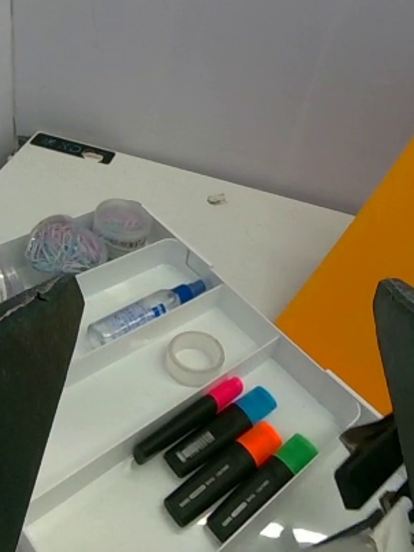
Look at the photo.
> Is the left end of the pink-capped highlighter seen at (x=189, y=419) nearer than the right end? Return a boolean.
True
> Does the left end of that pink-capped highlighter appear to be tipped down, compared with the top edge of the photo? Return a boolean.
True
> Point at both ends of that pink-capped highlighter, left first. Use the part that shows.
(x=134, y=458) and (x=242, y=382)
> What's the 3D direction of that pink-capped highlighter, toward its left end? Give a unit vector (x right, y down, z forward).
[-0.76, 0.39, -0.53]
